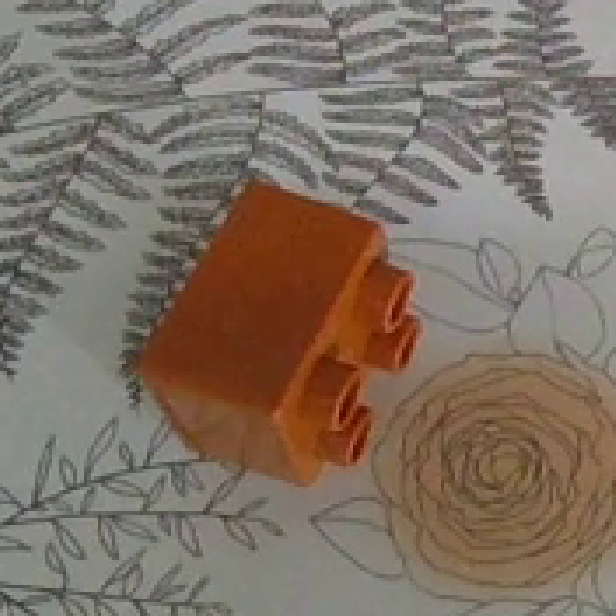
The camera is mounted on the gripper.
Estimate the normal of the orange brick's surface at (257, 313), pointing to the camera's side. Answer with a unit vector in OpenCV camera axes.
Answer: x=-0.20, y=-0.44, z=-0.88
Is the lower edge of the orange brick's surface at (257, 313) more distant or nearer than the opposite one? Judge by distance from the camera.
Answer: Nearer
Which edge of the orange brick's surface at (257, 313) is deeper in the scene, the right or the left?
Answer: Left
